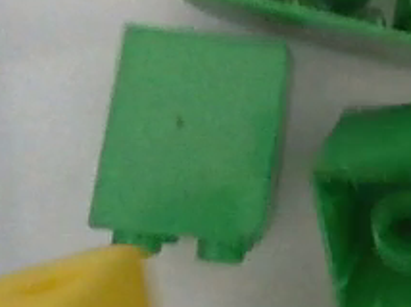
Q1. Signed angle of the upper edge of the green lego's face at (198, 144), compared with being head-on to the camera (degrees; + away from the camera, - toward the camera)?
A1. -2

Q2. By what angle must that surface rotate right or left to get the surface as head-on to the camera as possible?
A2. Turn it 8 degrees right.

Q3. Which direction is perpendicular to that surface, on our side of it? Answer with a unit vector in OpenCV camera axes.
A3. x=-0.14, y=0.04, z=-0.99

